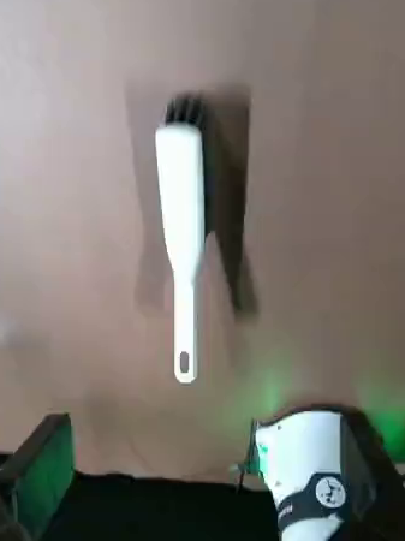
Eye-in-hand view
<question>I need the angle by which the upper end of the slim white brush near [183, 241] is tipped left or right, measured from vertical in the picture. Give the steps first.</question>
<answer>Ends: upper [178, 97]; lower [188, 382]
Result: 2° left</answer>
